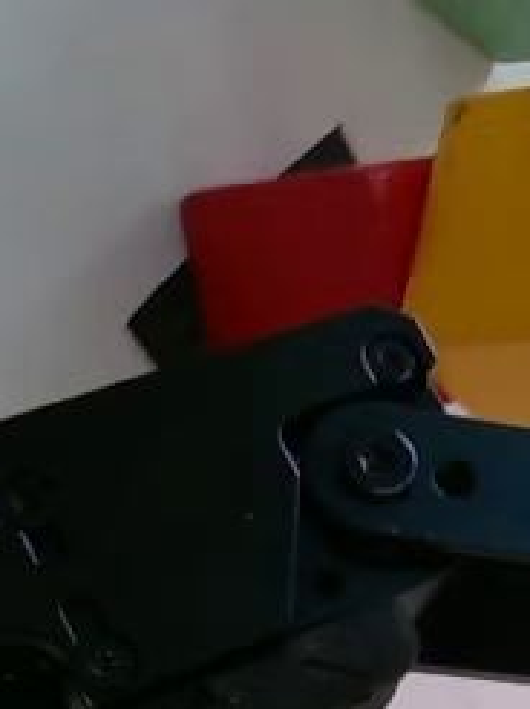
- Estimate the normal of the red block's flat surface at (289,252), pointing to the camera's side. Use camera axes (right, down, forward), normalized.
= (-0.64, 0.16, -0.75)
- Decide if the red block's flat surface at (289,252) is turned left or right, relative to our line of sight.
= Left
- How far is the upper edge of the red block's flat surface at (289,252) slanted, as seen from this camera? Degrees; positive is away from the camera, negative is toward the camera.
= -7
